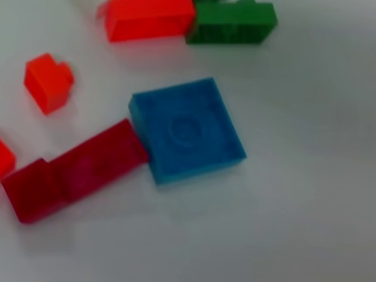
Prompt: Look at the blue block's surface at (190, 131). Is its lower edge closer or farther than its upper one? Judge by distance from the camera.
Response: Closer

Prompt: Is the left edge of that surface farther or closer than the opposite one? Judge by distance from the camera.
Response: Closer

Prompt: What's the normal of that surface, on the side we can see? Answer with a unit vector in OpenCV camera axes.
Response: x=0.31, y=-0.34, z=-0.89

